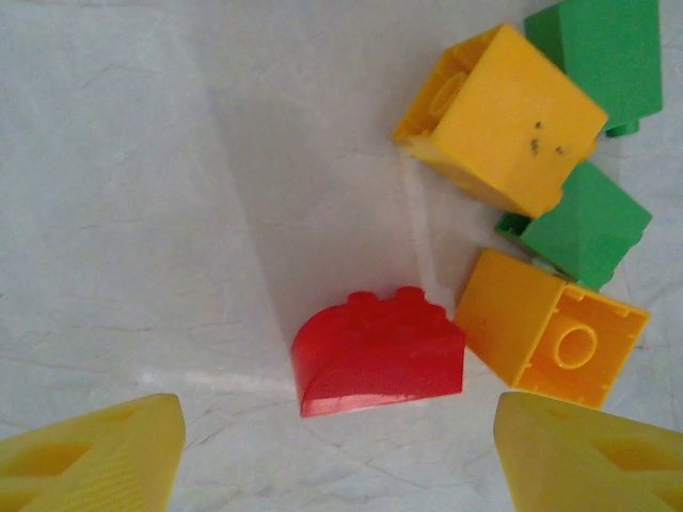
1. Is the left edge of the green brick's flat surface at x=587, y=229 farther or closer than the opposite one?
Closer.
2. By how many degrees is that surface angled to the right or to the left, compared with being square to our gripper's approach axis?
10 deg right.
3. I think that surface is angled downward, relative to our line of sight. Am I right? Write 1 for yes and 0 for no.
1
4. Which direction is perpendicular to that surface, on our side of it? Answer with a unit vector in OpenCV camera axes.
x=0.18, y=0.28, z=-0.94
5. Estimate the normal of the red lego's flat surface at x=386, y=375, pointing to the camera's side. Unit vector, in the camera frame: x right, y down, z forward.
x=0.13, y=0.31, z=-0.94
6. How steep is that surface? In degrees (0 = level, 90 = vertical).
5 deg.
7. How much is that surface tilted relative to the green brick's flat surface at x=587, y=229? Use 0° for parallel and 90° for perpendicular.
4 deg.
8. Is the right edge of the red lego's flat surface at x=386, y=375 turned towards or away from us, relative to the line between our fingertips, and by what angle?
6 deg away.
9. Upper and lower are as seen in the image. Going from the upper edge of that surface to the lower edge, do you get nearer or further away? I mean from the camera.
Further away.
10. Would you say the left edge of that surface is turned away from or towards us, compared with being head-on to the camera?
Towards.
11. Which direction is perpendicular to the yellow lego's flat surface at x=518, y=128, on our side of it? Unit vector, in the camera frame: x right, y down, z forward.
x=0.20, y=0.27, z=-0.94
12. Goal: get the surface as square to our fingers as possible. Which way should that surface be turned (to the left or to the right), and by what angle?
Turn it 11 deg left.
